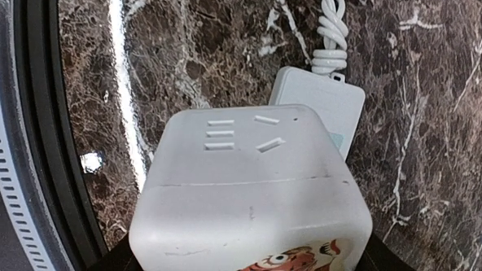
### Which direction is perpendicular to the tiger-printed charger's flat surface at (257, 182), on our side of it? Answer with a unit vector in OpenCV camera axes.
(-0.03, -0.82, -0.58)

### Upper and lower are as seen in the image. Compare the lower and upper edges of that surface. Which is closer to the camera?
the lower edge

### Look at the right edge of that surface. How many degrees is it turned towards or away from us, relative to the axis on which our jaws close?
0°

